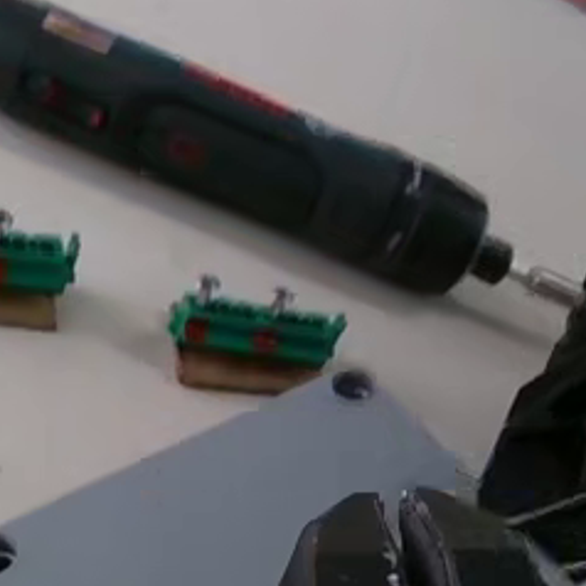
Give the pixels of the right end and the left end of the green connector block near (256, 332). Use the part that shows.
(343, 344) and (169, 320)
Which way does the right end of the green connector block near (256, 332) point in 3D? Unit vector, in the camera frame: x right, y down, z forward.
(0.91, 0.14, 0.38)
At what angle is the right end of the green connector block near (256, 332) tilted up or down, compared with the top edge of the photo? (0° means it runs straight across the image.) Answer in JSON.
{"direction": "down", "degrees": 8}
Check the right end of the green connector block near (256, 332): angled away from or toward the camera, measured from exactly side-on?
away
